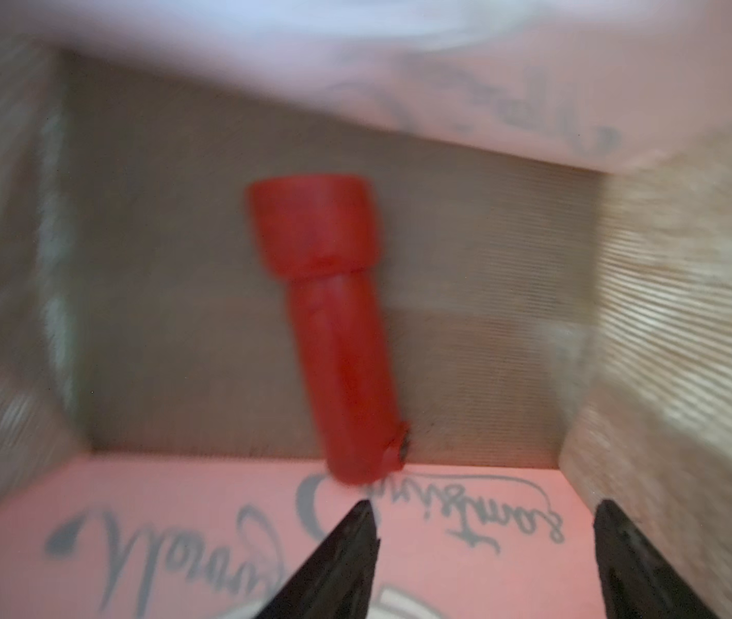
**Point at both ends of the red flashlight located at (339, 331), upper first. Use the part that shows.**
(308, 175) and (369, 483)

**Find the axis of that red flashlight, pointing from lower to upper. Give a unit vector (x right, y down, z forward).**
[-0.17, -0.97, -0.17]

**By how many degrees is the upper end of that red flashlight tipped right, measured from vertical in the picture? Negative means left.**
-11

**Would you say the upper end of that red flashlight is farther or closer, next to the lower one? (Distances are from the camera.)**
closer

